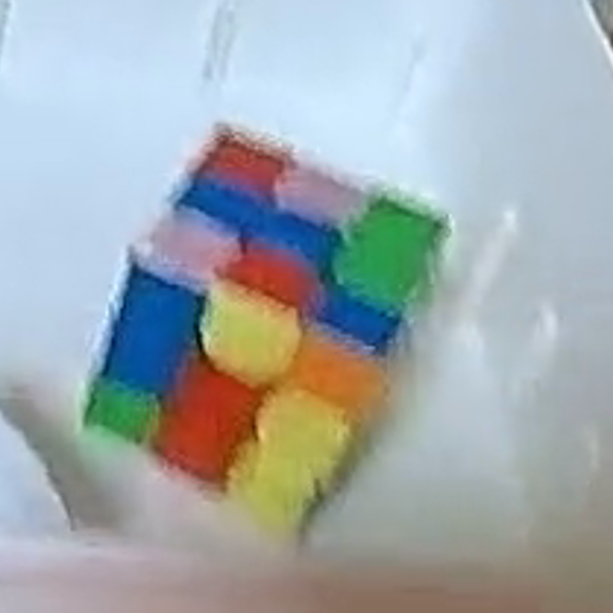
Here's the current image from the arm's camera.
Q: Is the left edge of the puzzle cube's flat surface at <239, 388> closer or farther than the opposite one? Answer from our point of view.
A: Farther.
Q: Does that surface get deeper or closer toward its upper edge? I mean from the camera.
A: Closer.
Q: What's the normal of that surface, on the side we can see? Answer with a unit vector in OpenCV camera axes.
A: x=-0.35, y=0.53, z=-0.77
